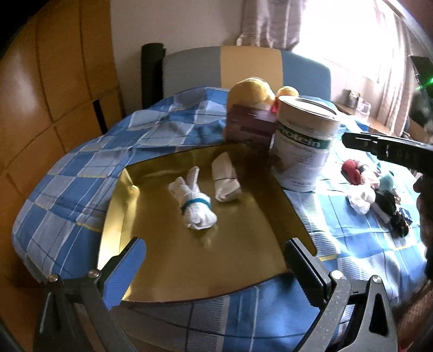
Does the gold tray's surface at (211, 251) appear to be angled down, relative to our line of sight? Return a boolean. False
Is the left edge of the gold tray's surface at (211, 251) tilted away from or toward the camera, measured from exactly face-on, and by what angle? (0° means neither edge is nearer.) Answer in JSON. {"direction": "away", "degrees": 5}
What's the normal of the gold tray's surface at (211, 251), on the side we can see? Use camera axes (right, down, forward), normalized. (-0.06, -0.76, -0.65)
